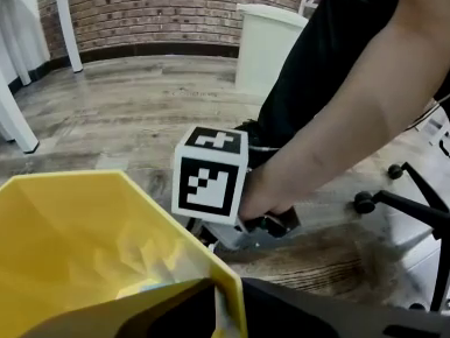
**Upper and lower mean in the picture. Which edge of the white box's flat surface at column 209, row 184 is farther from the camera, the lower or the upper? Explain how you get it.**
Normal (right, down, forward): x=-0.05, y=0.25, z=-0.97
Result: The lower edge.

